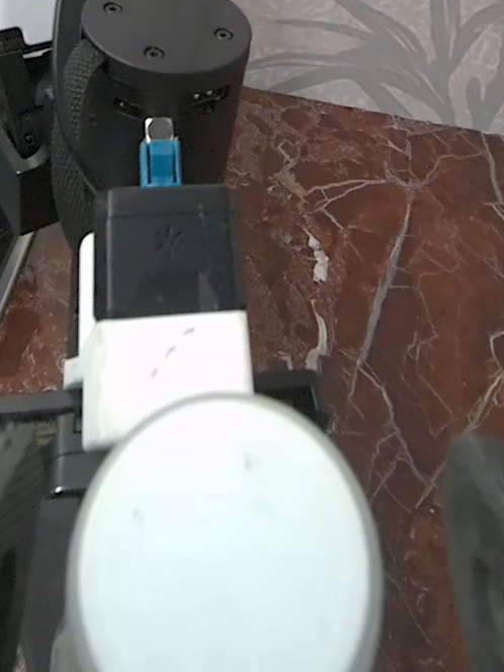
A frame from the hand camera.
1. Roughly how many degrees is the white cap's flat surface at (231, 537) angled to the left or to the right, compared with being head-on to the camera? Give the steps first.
Normal (right, down, forward): [0.07, -0.49, -0.87]
Result: Right by 3 degrees.
